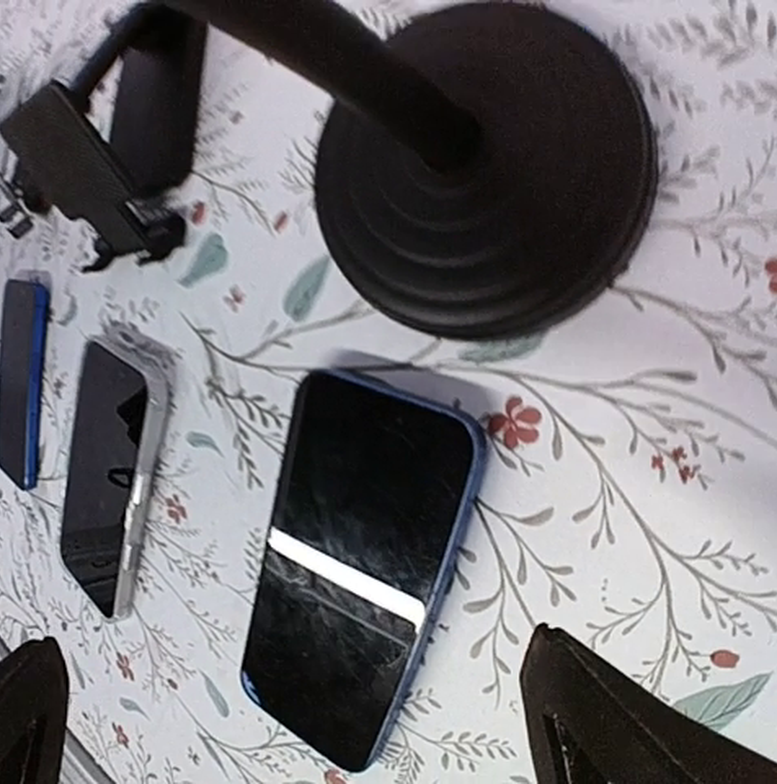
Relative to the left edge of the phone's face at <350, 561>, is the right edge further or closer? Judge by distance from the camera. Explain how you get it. Normal (right, down, forward): x=-0.53, y=0.02, z=-0.85
Result: closer
